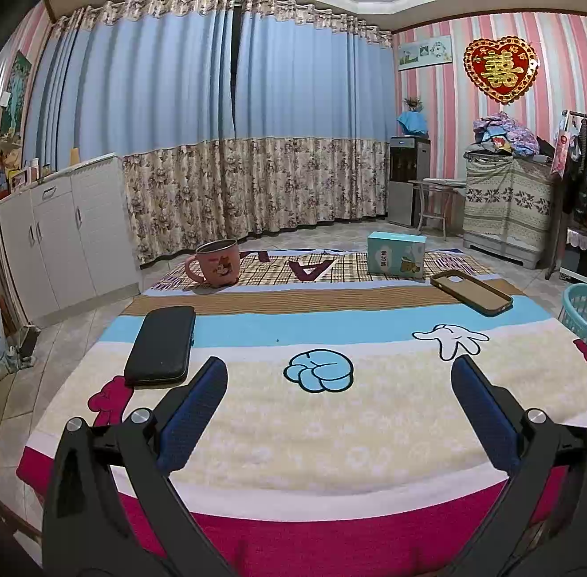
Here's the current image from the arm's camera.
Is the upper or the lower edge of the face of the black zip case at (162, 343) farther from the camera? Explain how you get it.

Normal (right, down, forward): [-0.03, -0.90, -0.43]
Result: the upper edge

